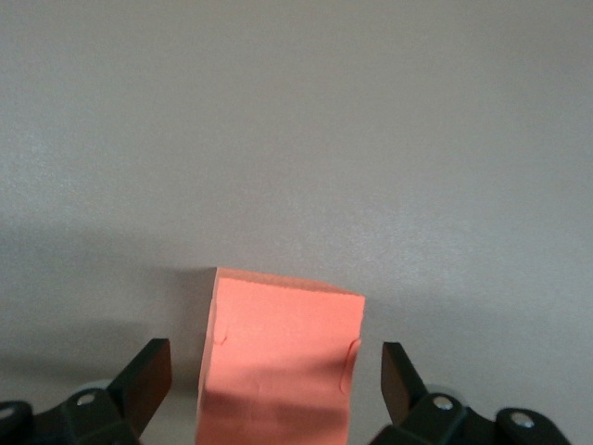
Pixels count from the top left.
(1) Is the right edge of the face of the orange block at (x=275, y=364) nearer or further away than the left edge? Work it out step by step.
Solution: Normal (right, down, forward): (0.22, -0.04, -0.97)
Result: further away
